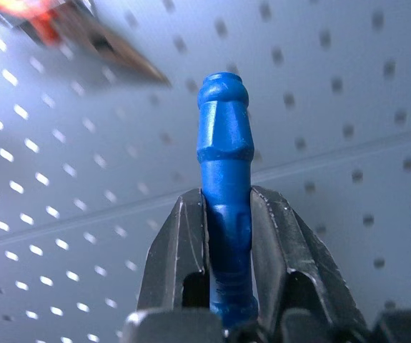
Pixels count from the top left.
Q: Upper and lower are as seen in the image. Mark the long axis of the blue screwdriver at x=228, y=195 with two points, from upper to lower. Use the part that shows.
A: x=222, y=72 and x=233, y=327
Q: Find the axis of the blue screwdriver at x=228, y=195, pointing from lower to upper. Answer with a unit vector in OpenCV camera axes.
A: [-0.04, -0.99, 0.10]
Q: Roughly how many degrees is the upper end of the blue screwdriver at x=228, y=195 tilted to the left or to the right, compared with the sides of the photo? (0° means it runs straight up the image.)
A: To the left by 2 degrees.
